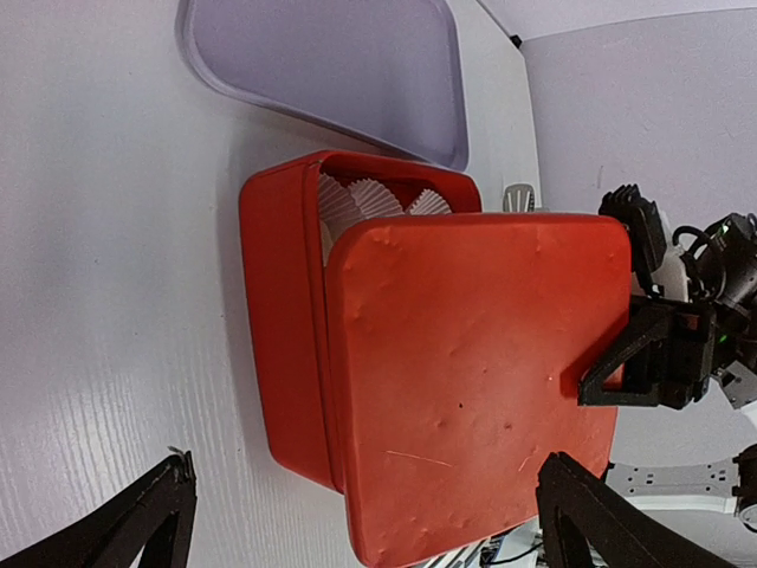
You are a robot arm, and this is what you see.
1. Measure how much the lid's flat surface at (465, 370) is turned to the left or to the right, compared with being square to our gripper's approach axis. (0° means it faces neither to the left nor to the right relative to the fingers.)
Right by 19 degrees.
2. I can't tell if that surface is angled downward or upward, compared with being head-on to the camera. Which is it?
Down.
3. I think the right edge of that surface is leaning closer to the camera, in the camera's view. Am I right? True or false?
False.
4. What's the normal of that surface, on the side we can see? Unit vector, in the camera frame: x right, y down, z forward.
(0.33, 0.09, -0.94)
